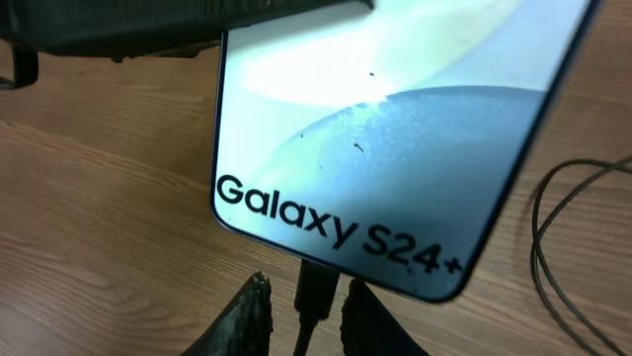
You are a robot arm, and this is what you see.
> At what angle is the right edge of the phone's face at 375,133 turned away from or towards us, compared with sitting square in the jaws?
towards by 17 degrees
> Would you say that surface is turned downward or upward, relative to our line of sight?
down
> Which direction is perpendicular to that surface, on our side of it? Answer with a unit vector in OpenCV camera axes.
(-0.29, 0.32, -0.90)
